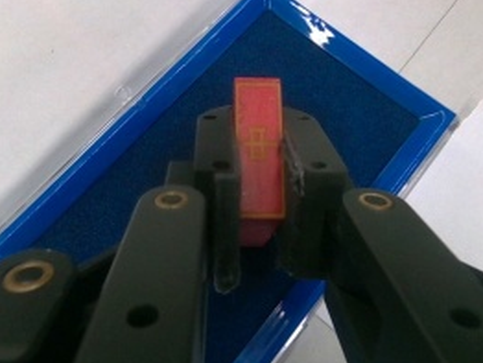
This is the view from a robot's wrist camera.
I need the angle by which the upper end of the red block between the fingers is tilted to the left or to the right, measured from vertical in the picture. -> 2 degrees to the left
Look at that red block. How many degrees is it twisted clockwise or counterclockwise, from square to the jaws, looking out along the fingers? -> 0 degrees
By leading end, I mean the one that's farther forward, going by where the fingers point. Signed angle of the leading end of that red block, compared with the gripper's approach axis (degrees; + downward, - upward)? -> -59
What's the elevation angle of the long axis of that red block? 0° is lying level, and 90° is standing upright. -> 2 degrees
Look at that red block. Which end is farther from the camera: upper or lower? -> the upper end
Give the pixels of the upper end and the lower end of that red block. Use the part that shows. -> (258, 77) and (263, 245)
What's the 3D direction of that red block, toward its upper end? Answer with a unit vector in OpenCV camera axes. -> x=-0.01, y=-0.97, z=0.24
